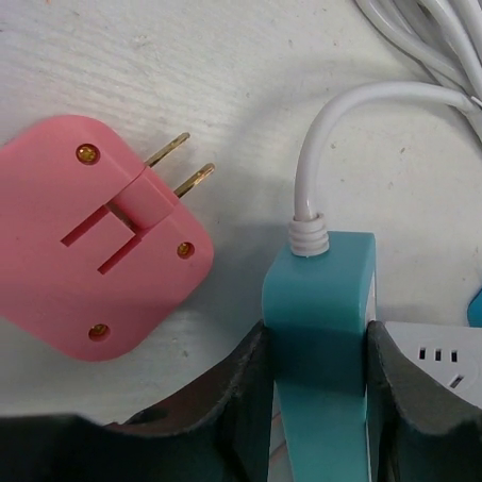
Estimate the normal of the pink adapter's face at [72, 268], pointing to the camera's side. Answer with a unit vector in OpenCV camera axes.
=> [0.40, 0.22, -0.89]
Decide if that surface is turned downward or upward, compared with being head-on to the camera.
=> down
